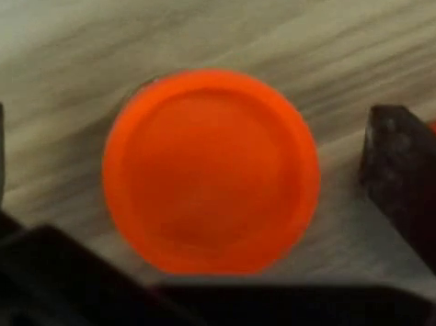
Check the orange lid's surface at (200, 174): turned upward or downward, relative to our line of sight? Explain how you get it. Normal (right, down, forward): (0.18, 0.24, -0.95)
Result: Down.
